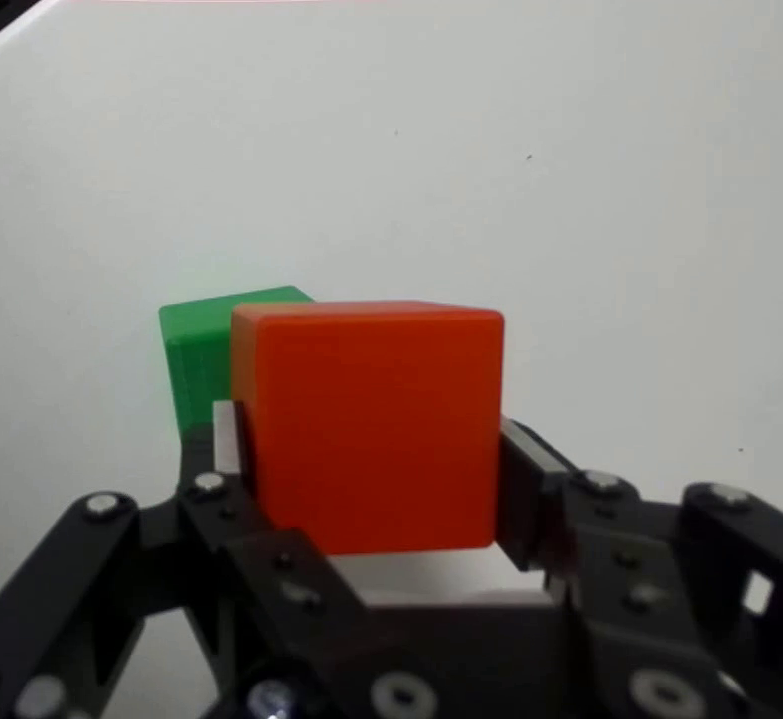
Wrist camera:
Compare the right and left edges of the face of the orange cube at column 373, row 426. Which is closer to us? Left
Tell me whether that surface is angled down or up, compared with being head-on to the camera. Down
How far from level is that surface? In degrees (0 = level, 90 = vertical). 7°
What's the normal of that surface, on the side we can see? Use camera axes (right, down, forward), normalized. (0.31, 0.15, -0.94)
